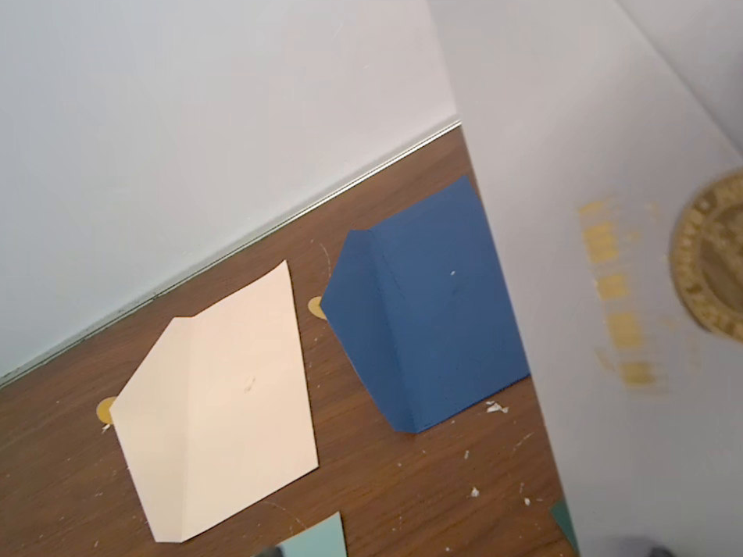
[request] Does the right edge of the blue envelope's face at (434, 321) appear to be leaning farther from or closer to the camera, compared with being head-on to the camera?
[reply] closer
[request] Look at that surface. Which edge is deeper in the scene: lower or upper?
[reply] upper
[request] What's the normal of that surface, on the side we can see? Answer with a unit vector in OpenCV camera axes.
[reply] [-0.44, -0.60, -0.66]
